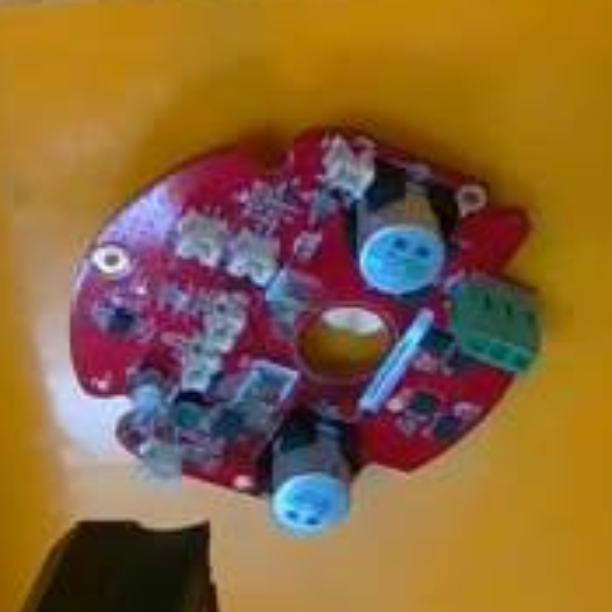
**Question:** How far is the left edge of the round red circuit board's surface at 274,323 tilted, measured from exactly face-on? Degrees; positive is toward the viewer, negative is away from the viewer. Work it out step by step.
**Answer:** Normal (right, down, forward): (-0.02, 0.63, -0.78)
Result: -3

